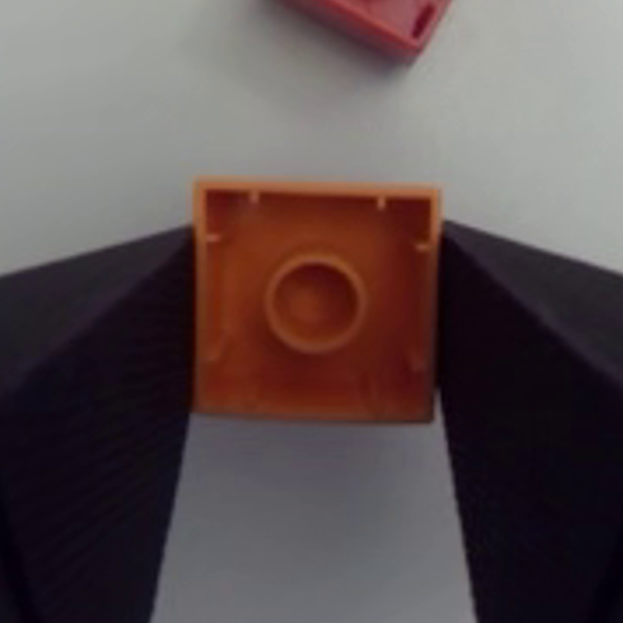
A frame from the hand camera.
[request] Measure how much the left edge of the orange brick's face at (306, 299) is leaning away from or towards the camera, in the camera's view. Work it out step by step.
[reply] Normal (right, down, forward): [-0.03, 0.20, -0.98]
Result: 2 degrees away.
